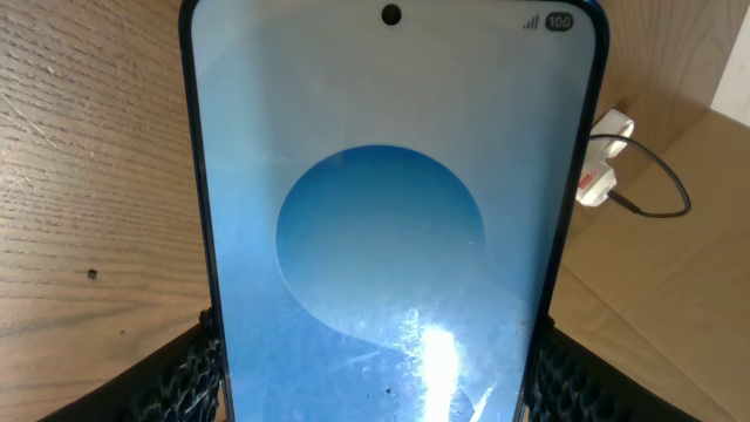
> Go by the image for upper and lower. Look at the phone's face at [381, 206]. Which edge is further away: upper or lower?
Lower.
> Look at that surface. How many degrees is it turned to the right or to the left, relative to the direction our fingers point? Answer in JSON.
{"direction": "left", "degrees": 2}
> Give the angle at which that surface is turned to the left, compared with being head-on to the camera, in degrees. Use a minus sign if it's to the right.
2
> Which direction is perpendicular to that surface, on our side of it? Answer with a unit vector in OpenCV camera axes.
(-0.05, 0.31, -0.95)
